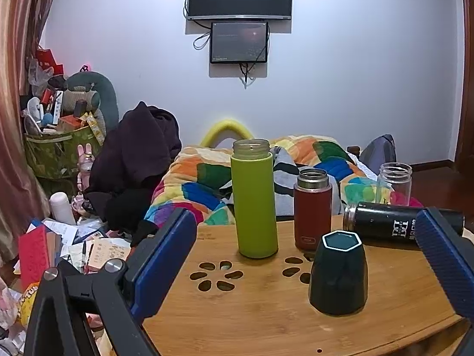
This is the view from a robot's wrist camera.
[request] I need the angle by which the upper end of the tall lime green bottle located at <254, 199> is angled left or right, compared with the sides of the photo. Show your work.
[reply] Ends: upper <252, 139>; lower <258, 258>
Result: 3 degrees left
